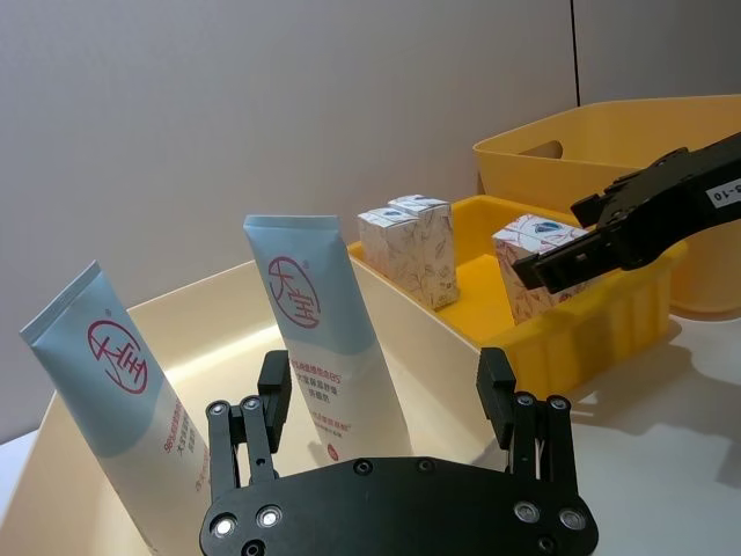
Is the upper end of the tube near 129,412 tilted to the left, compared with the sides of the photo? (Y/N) Y
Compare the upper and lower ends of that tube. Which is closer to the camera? upper
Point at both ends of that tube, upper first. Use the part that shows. 59,274 and 200,550
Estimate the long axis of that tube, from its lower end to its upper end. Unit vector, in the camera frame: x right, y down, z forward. [-0.31, -0.92, -0.23]
